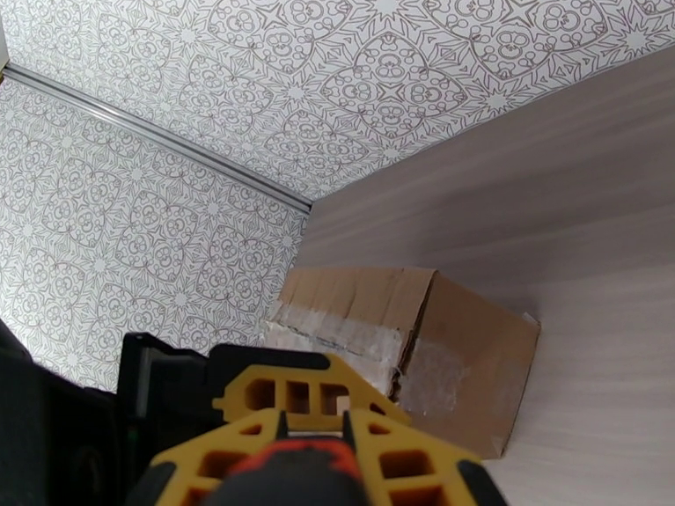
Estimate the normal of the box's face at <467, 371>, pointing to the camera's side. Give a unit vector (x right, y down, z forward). x=0.50, y=-0.06, z=-0.86
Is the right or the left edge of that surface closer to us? Left
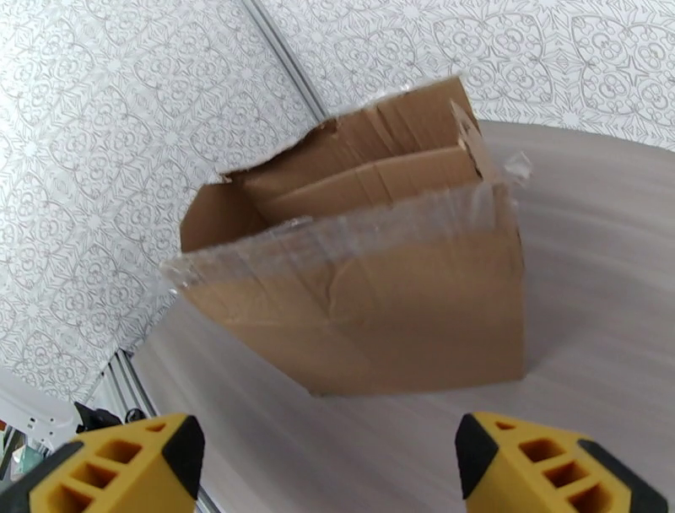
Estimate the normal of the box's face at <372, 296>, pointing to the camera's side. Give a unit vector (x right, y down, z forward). x=-0.16, y=0.74, z=-0.65
